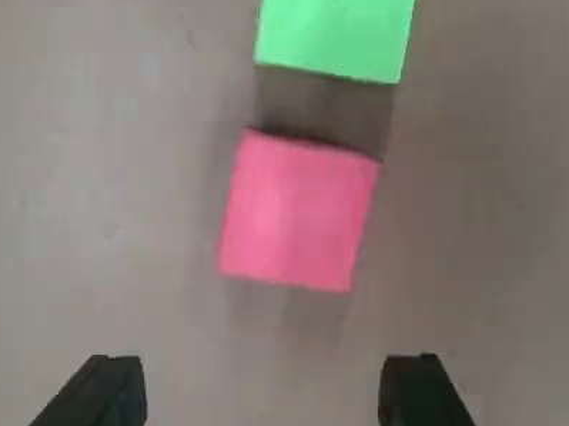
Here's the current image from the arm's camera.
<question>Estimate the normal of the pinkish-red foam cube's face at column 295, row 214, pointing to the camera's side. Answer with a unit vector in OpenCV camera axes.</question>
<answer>x=0.08, y=0.20, z=-0.98</answer>
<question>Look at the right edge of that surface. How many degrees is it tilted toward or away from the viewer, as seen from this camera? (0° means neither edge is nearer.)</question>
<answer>6° away</answer>
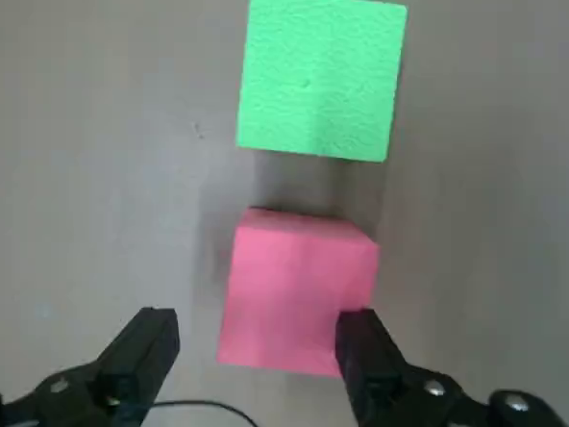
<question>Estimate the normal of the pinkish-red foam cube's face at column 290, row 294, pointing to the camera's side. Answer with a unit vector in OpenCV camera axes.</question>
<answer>x=-0.03, y=0.14, z=-0.99</answer>
